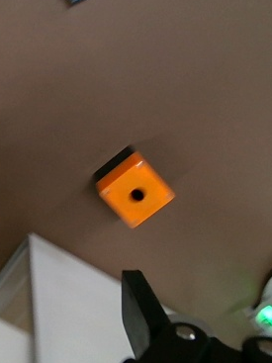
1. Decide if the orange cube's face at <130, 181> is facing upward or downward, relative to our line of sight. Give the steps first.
Normal (right, down, forward): x=0.24, y=0.41, z=-0.88
Result: Down.
